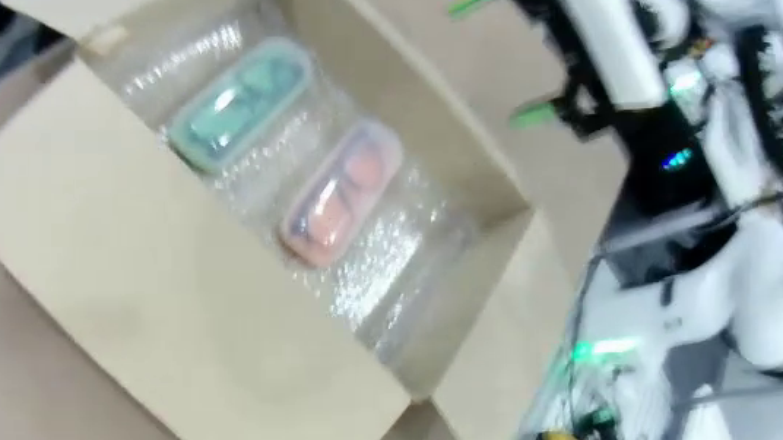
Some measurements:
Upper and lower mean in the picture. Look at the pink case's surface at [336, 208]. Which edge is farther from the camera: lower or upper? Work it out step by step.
Normal (right, down, forward): x=0.55, y=-0.29, z=-0.78
Result: upper

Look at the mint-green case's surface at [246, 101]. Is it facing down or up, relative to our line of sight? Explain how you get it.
Normal (right, down, forward): x=0.52, y=-0.31, z=-0.80
Result: up

